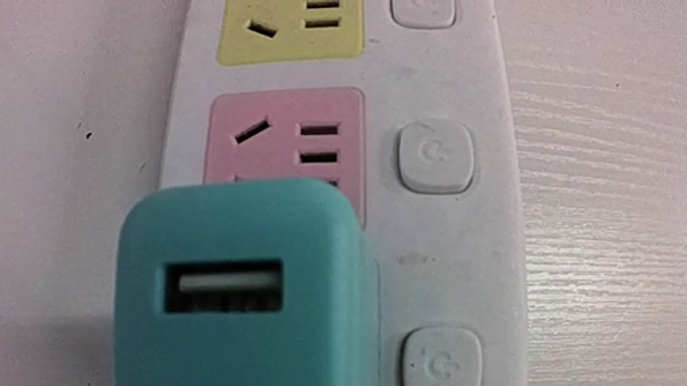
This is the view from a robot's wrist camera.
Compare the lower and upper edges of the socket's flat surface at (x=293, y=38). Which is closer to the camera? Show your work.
Normal (right, down, forward): (-0.02, -0.33, -0.95)
Result: lower

